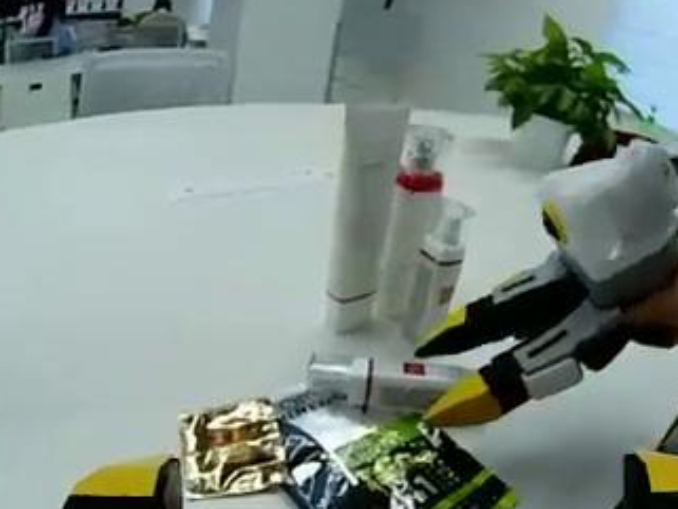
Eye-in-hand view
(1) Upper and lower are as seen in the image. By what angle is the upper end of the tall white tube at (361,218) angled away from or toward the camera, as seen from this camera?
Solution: toward the camera by 24 degrees
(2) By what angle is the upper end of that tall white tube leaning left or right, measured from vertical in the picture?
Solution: right by 7 degrees
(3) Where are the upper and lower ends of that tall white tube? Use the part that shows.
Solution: (376,102) and (348,334)
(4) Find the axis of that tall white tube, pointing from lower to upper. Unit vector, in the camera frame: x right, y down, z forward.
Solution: (0.08, -0.89, -0.46)
